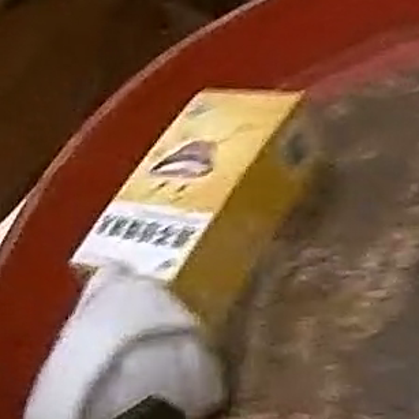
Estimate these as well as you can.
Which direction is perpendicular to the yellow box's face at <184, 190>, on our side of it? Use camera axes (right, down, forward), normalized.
[-0.42, -0.70, -0.58]

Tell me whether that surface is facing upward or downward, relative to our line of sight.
Up

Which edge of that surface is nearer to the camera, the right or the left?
Right

